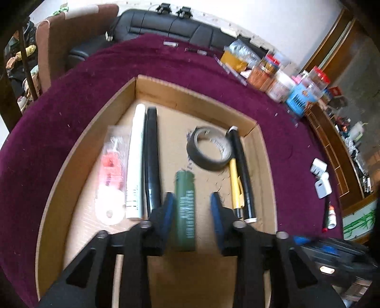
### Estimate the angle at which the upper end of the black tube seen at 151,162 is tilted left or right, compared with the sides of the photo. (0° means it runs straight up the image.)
Left by 2°

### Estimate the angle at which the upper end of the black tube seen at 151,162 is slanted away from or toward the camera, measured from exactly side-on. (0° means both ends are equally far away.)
Away from the camera by 34°

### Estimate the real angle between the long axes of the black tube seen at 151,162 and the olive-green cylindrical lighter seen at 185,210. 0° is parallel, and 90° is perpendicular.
9°

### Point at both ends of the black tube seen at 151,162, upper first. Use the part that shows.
151,107 and 155,217

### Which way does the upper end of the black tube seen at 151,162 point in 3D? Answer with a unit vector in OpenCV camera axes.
(-0.16, -0.84, 0.51)

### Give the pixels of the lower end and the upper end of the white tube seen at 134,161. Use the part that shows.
134,219 and 140,103

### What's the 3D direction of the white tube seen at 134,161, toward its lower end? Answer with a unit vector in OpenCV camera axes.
(0.14, 0.85, -0.51)

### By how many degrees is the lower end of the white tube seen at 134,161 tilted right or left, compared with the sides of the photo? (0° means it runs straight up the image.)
Left by 3°

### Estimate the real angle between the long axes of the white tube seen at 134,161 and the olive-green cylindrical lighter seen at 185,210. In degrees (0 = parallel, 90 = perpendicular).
8°

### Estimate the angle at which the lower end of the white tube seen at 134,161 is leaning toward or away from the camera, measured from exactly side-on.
Toward the camera by 35°

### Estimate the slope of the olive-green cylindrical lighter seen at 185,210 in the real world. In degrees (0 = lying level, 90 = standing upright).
2°

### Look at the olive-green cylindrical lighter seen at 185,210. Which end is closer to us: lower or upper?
The lower end

